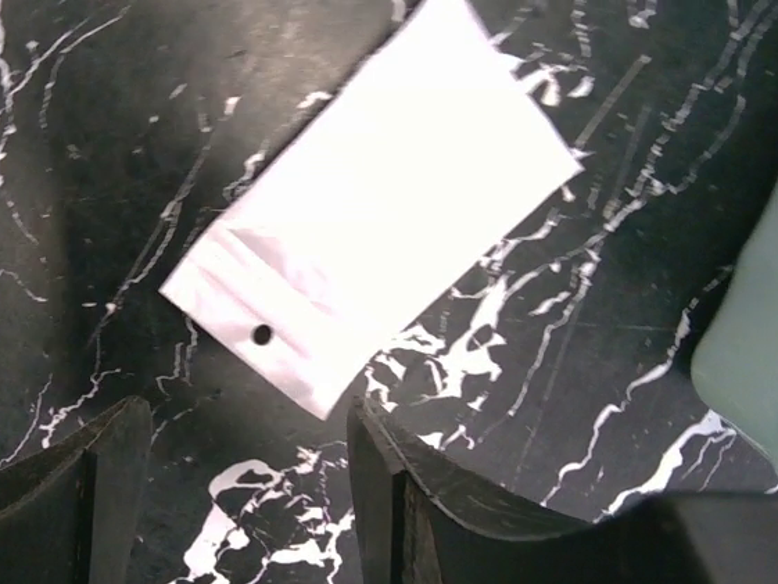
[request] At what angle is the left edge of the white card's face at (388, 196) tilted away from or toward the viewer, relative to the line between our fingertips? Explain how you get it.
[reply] Normal (right, down, forward): (0.31, 0.34, -0.89)
Line between the fingertips: (0.98, 0.00, 0.20)
Result: toward the viewer by 8°
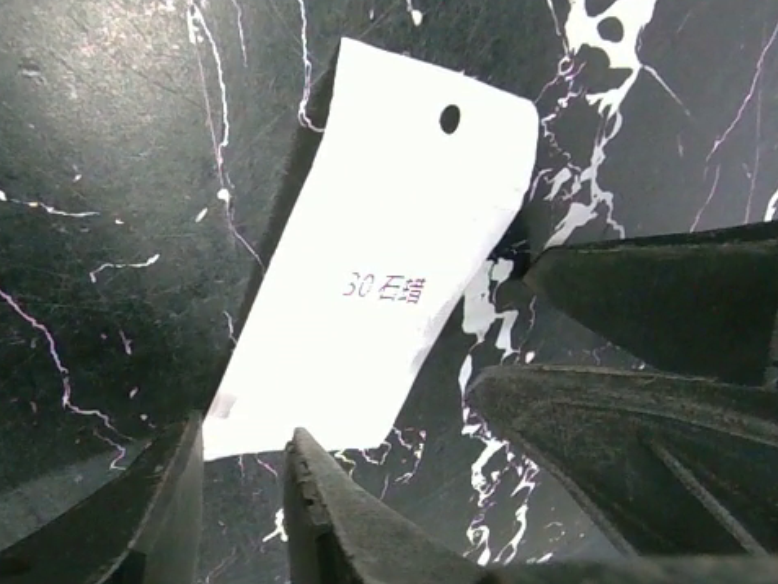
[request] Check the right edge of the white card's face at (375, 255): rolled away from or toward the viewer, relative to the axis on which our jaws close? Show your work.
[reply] Normal (right, down, forward): (0.59, 0.49, -0.64)
Line between the fingertips: (0.98, 0.01, 0.19)
Result: away from the viewer
